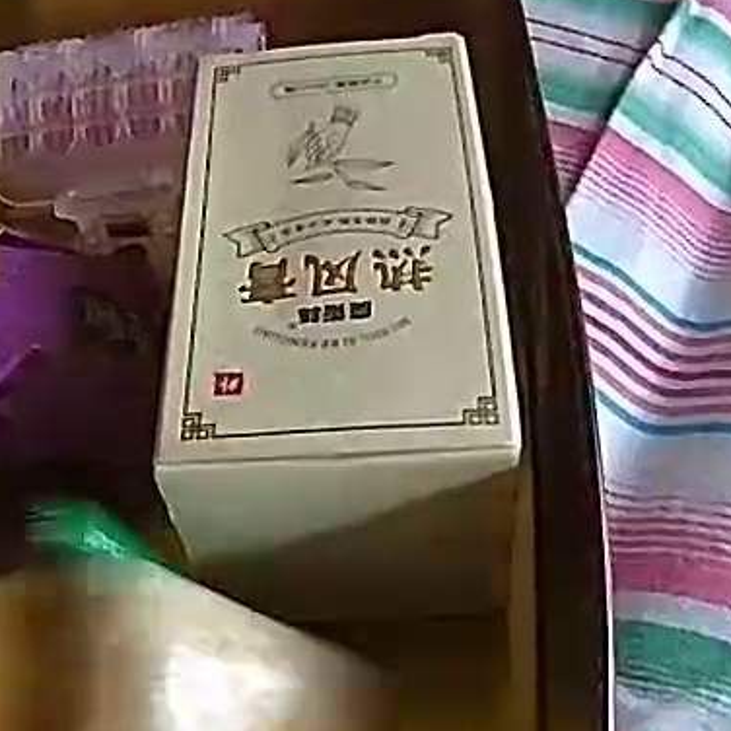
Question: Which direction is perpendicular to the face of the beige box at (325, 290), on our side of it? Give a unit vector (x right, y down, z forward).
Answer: (-0.08, -0.62, -0.78)

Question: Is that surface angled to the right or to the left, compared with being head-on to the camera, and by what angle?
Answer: To the left by 8 degrees

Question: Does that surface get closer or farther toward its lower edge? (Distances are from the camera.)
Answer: Closer

